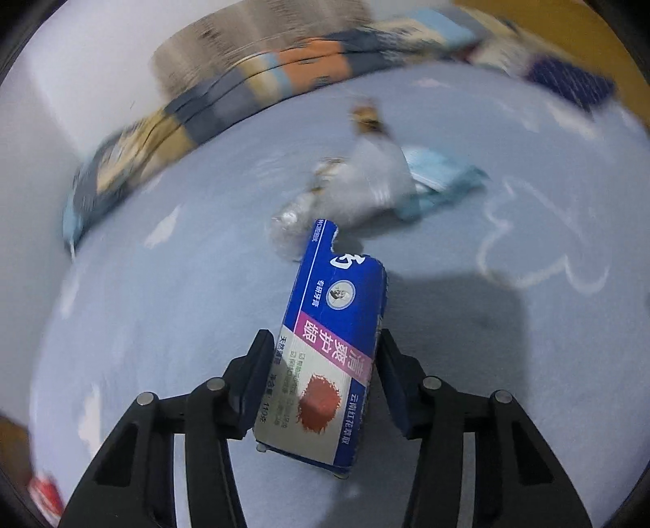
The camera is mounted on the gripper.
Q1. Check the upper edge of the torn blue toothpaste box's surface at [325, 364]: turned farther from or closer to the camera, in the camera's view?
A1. Farther from the camera

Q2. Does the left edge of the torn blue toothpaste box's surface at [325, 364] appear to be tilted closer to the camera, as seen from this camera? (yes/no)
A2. No

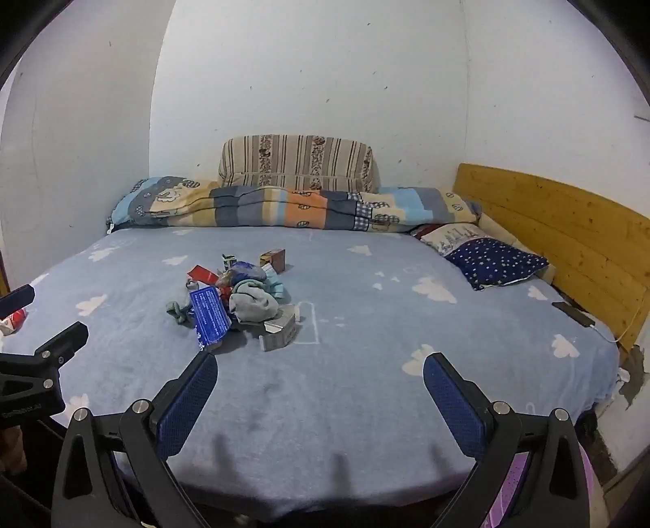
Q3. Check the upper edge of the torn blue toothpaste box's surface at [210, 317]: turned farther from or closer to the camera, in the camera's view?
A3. Farther from the camera

